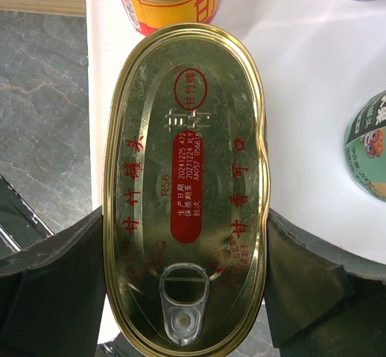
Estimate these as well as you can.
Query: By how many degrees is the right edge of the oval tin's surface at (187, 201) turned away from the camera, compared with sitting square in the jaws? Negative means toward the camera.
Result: -4
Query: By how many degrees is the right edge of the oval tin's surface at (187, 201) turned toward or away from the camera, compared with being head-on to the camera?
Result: 3° toward.
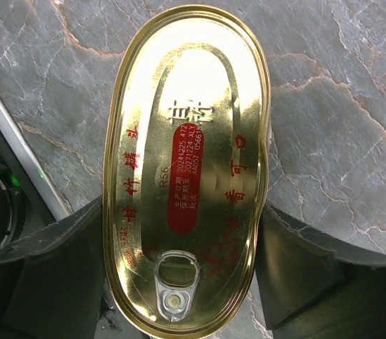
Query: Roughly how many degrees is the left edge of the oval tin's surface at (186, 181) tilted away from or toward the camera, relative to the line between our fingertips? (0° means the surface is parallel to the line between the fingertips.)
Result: 5° away.
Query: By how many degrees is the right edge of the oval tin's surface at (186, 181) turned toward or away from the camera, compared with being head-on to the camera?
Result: 3° toward.
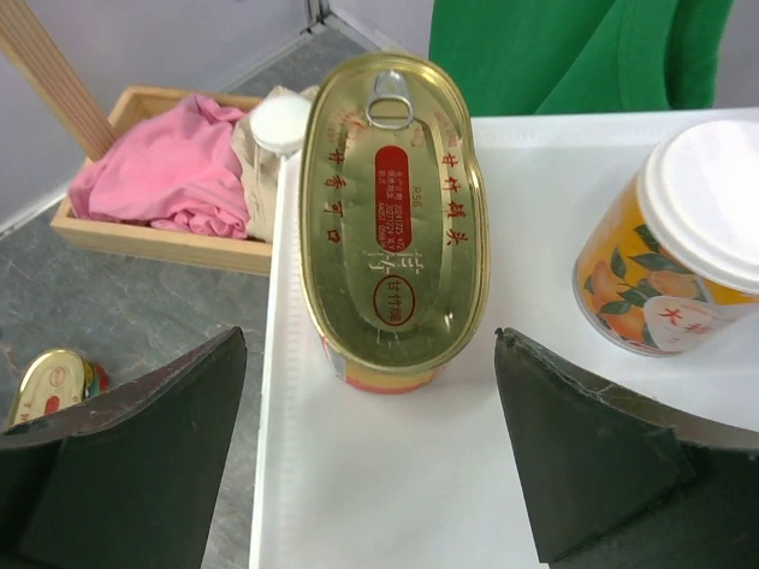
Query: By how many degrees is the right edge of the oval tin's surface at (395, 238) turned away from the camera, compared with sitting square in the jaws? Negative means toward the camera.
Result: 2
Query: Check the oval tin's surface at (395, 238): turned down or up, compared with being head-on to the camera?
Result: Up.
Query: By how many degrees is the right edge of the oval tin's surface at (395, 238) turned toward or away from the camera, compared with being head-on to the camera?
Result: 5° away.
